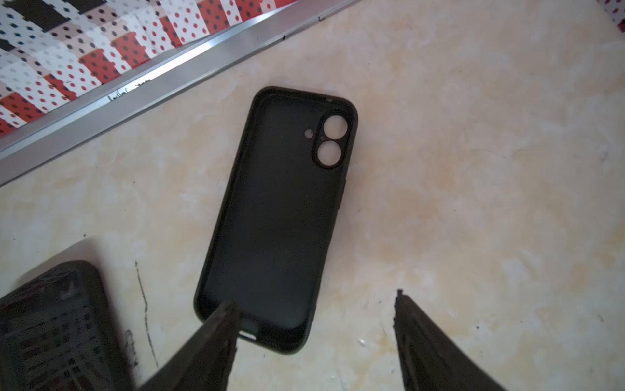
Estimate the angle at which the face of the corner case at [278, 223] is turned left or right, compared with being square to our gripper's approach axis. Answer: Left by 7°
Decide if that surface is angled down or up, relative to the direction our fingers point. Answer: Up
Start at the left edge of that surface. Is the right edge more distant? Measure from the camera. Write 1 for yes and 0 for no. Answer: 0
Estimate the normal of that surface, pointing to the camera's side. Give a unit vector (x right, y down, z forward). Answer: (-0.10, -0.14, -0.98)
